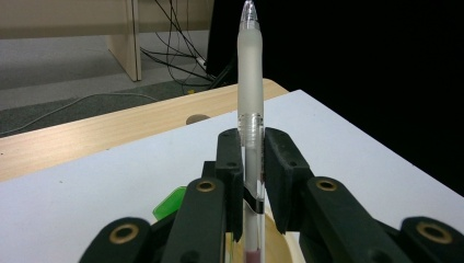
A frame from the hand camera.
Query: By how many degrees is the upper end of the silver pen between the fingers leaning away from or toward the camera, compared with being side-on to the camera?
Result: away by 8°
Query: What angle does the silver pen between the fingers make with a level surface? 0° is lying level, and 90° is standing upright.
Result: 42°
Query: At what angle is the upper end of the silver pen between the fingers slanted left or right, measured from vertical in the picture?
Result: left by 1°
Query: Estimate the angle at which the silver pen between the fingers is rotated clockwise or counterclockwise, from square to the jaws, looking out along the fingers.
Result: counterclockwise by 1°
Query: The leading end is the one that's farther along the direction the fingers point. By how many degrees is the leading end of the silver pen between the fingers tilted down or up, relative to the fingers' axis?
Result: up by 65°
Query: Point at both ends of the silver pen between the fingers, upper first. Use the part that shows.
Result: (248, 0) and (255, 262)
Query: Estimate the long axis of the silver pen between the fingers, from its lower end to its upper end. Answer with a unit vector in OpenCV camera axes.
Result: [-0.02, -0.99, 0.11]
